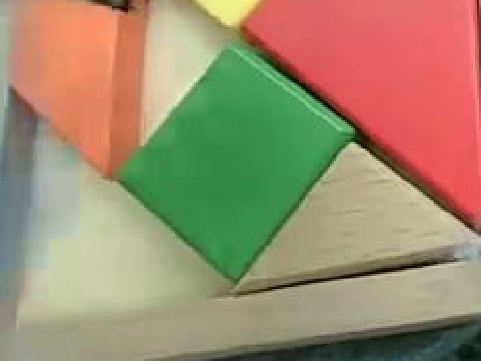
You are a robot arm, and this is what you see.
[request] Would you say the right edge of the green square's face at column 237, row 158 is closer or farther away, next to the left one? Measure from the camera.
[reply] Closer.
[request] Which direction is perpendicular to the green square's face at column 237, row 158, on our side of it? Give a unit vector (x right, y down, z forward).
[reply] x=-0.56, y=-0.25, z=-0.79
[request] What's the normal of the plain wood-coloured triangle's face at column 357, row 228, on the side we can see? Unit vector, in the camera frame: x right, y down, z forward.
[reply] x=-0.54, y=-0.24, z=-0.81
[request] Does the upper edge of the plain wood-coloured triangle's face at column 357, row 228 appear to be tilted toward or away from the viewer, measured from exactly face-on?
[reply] Away.
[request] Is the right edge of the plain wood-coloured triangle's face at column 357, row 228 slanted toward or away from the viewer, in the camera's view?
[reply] Toward.
